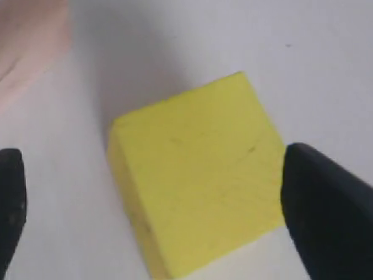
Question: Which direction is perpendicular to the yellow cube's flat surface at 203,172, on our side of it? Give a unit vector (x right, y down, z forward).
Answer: [0.18, -0.25, -0.95]

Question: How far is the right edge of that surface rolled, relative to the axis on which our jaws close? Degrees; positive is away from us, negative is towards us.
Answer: 4

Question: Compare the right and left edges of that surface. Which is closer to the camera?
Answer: the left edge

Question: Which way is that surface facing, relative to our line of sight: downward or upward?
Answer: upward

